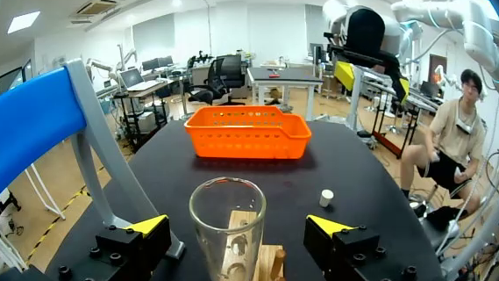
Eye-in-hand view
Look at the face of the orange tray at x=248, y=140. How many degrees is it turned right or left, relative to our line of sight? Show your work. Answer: Normal (right, down, forward): x=-0.06, y=0.61, z=-0.79
Result: 5° left
